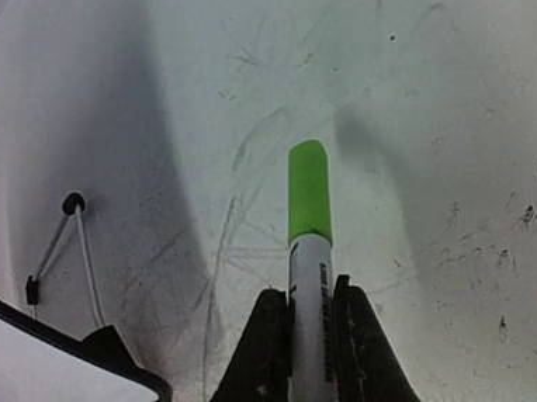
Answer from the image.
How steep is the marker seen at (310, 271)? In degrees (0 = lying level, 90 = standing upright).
38 degrees
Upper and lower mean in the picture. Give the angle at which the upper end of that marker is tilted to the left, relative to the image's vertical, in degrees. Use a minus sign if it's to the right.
1
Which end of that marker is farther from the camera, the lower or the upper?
upper
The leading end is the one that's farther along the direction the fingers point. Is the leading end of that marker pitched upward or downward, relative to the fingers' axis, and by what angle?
down by 4 degrees
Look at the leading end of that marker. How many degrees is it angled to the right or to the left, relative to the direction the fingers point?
0 degrees
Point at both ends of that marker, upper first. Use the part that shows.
(309, 141) and (312, 401)
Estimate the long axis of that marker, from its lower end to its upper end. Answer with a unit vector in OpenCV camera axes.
x=0.07, y=-0.62, z=0.79
